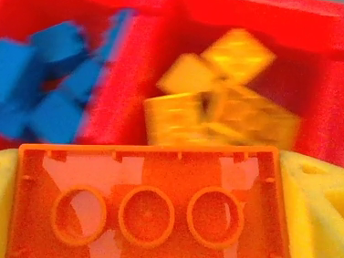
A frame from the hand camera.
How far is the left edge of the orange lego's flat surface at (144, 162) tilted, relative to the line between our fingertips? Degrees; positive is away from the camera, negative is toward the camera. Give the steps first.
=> Normal (right, down, forward): [0.04, -0.20, -0.98]
Line between the fingertips: [1.00, -0.01, 0.05]
Result: 0
